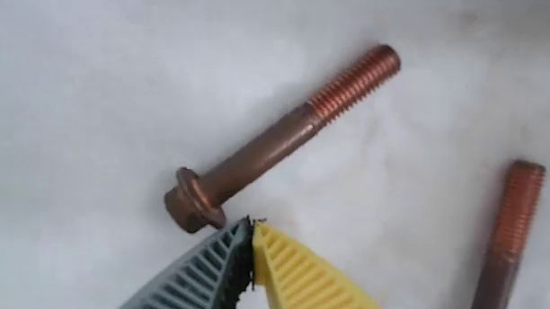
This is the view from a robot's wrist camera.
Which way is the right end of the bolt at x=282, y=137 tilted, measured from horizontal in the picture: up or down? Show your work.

Ends: right x=395, y=51; left x=173, y=219
Result: up

